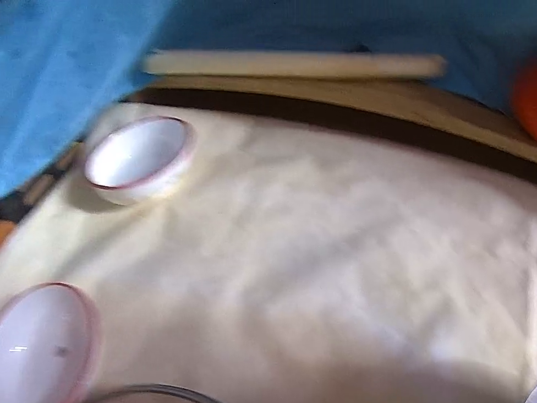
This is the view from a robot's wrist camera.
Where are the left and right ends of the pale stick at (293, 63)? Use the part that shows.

(142, 75) and (443, 79)

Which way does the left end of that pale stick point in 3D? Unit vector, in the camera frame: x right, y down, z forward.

(-0.98, -0.06, 0.18)

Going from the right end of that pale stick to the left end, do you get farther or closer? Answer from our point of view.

farther

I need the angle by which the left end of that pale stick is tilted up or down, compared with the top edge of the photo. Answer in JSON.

{"direction": "up", "degrees": 1}

